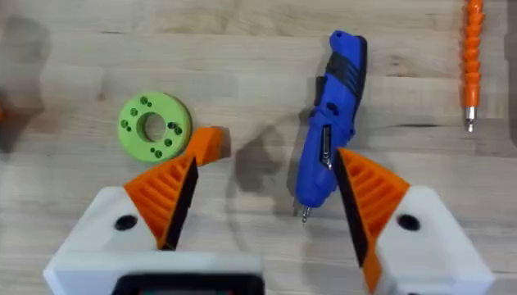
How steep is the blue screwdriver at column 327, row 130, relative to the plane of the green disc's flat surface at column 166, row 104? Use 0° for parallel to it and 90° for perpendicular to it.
3 deg
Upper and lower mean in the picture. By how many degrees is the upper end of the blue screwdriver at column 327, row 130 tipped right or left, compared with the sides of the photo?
16 deg right
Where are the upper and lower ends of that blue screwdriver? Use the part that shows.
column 356, row 33 and column 301, row 221
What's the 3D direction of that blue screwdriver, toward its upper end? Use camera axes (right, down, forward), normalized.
[0.28, -0.96, 0.00]
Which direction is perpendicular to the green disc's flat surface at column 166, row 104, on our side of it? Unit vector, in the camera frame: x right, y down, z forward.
[-0.08, 0.04, -1.00]
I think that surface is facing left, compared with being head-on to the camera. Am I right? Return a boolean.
True
